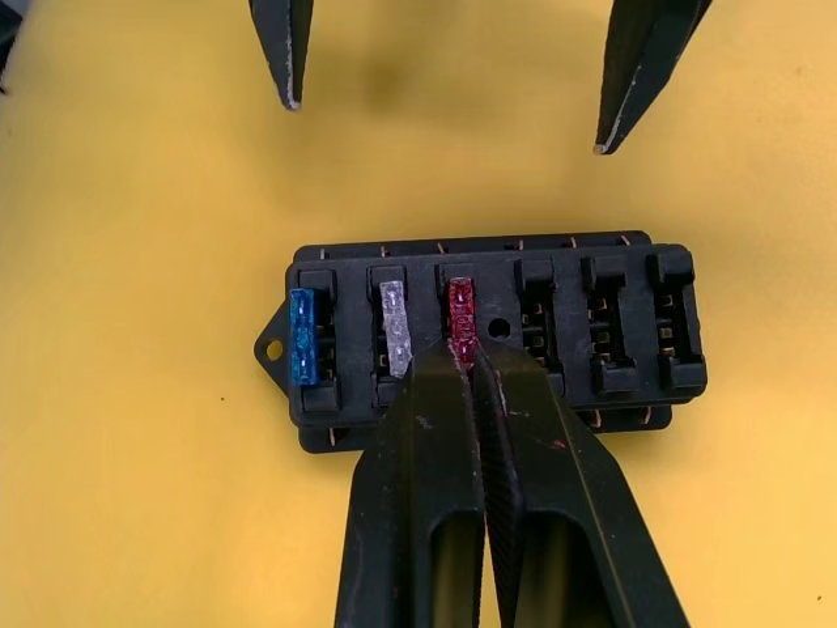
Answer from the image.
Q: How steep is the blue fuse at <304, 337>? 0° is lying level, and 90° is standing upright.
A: 2 degrees
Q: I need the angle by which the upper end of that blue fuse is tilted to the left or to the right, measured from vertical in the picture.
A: 3 degrees left
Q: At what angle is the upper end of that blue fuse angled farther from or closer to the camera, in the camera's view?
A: 6 degrees farther
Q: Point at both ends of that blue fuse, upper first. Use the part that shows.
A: <301, 288> and <306, 385>
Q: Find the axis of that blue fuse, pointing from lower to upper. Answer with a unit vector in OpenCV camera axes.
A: [-0.08, -0.99, 0.14]
